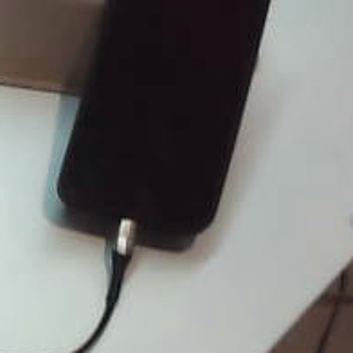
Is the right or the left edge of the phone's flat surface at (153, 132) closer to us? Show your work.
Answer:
Normal (right, down, forward): (0.37, -0.36, -0.86)
Result: Left
